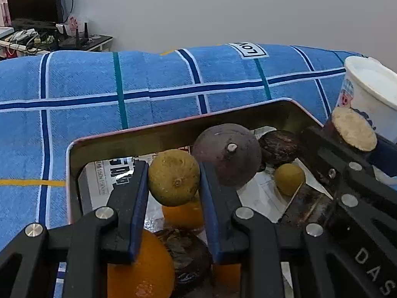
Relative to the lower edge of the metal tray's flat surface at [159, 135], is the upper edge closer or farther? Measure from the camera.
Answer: closer
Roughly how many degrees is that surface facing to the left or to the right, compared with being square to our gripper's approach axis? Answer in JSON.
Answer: {"direction": "right", "degrees": 21}
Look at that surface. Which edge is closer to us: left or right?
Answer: left
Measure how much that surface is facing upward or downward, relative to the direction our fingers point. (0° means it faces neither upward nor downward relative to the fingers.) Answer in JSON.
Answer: {"direction": "down", "degrees": 29}
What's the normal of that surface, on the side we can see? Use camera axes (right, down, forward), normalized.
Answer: (0.39, 0.77, -0.51)
